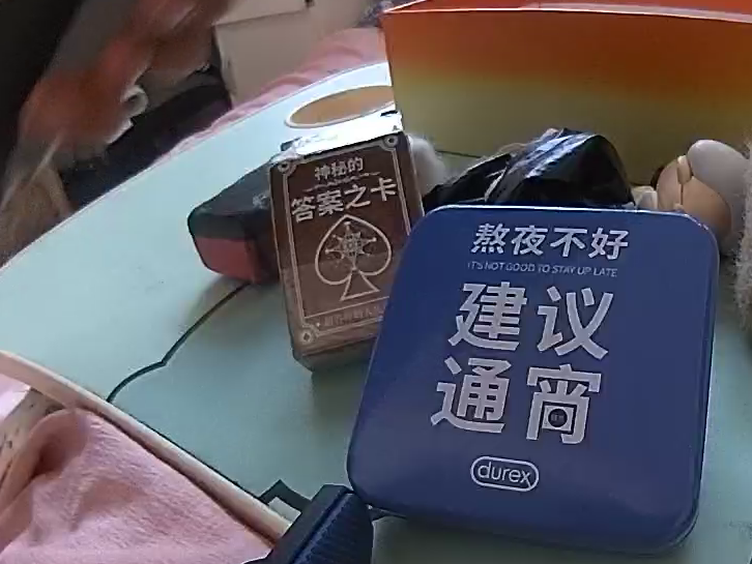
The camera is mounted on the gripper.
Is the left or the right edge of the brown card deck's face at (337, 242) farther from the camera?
The left edge

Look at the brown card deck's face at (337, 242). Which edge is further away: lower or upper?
The upper edge

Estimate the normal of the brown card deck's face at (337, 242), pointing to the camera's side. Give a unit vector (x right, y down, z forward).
(-0.12, -0.23, -0.97)

